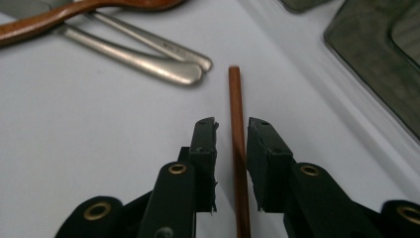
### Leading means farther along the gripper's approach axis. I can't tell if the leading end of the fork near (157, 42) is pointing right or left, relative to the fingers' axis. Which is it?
left

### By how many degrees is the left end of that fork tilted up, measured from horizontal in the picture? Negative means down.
24

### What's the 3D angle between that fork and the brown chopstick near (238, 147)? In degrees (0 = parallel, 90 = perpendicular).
61°

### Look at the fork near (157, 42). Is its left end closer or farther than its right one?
farther

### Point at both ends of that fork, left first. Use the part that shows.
(93, 13) and (211, 66)

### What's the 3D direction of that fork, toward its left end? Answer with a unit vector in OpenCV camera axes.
x=-0.88, y=-0.44, z=0.17

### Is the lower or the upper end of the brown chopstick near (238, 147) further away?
the upper end

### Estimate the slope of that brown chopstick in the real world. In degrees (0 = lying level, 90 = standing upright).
1°

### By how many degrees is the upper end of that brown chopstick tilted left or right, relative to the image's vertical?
4° left

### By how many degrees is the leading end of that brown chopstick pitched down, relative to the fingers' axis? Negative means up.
-49

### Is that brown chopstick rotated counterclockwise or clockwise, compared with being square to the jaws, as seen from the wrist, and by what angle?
1° counterclockwise

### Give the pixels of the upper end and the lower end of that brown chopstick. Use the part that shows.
(233, 65) and (244, 237)

